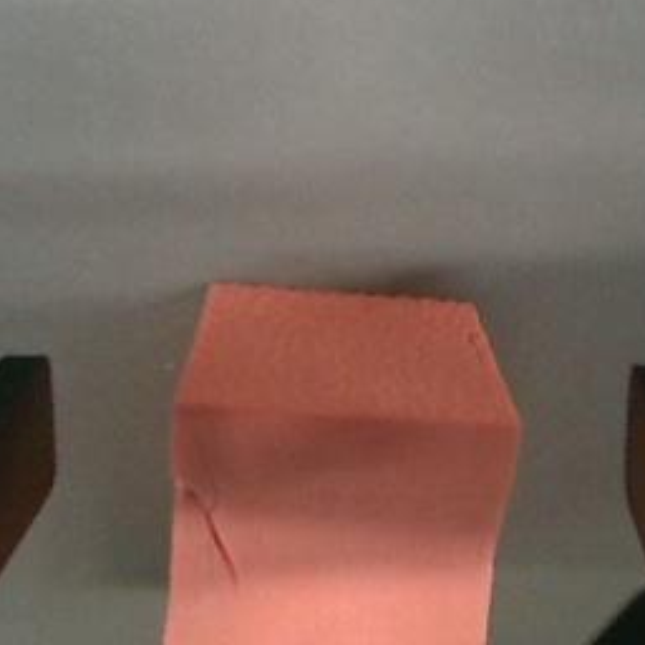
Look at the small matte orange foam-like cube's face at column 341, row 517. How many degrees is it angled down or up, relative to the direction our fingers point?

0°

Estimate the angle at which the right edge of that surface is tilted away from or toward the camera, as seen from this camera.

away by 3°

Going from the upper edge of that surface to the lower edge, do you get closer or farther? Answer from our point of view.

farther

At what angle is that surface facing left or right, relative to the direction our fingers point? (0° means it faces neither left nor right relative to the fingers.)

right by 6°

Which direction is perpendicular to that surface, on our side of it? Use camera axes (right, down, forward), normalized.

x=0.03, y=0.35, z=-0.94

